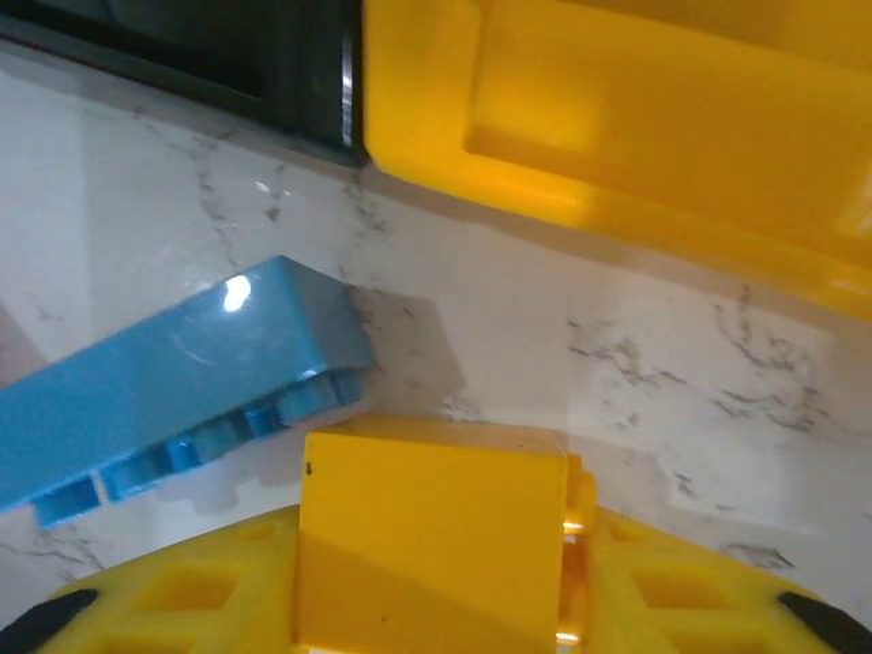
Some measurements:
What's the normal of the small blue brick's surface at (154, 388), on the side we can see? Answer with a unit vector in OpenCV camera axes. (-0.17, -0.10, -0.98)
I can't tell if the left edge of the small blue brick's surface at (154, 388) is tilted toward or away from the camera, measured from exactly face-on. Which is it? away from the camera
